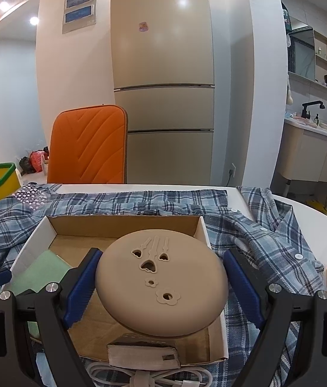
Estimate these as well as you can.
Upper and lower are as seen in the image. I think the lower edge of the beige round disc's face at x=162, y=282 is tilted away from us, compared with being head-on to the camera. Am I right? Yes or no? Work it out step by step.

Normal (right, down, forward): x=0.08, y=-0.89, z=-0.45
Result: No.

